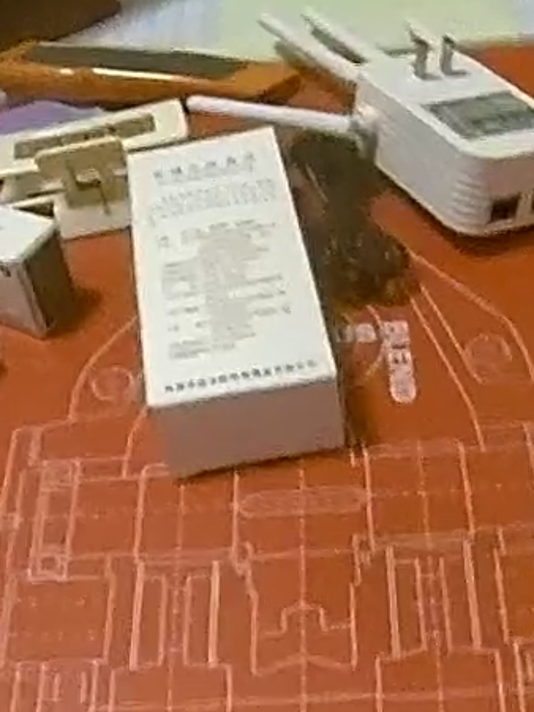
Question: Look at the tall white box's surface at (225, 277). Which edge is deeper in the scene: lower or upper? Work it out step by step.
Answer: Normal (right, down, forward): x=-0.13, y=-0.70, z=-0.70
Result: the upper edge

